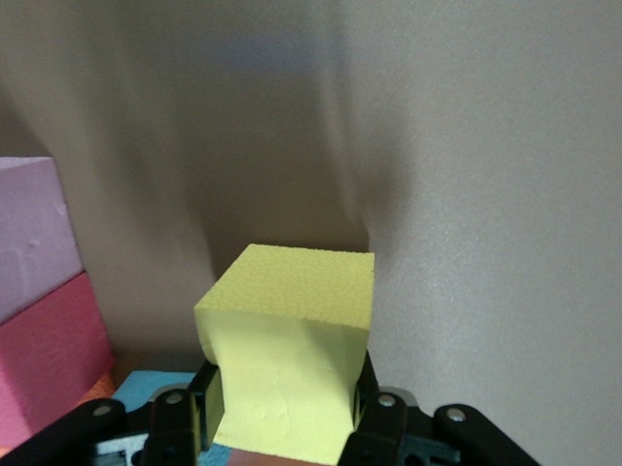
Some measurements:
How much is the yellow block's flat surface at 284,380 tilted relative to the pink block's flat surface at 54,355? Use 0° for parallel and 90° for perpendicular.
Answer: 87 degrees
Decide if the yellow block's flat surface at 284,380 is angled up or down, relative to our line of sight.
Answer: Down
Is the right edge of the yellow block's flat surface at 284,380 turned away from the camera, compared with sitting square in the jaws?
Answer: No
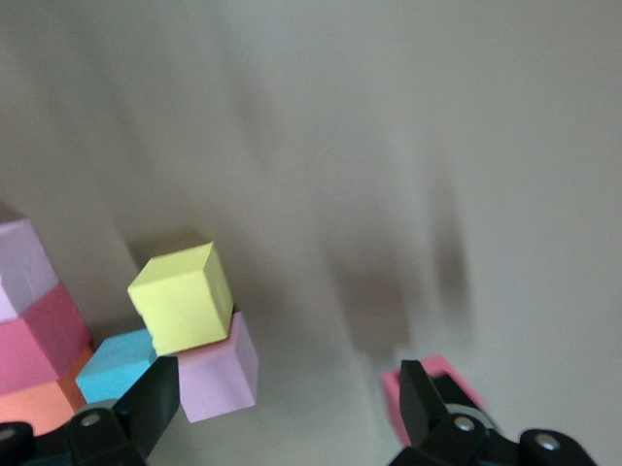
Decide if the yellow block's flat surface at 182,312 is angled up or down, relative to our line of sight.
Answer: Down
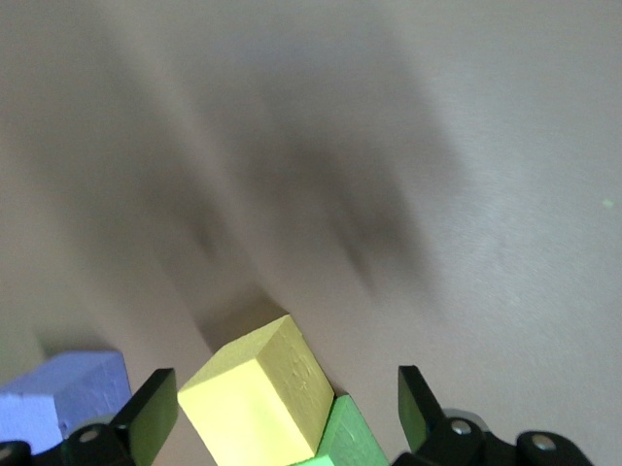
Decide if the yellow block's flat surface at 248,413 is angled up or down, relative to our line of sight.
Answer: Down
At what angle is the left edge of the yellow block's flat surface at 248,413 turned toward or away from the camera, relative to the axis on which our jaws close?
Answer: Away from the camera by 12 degrees
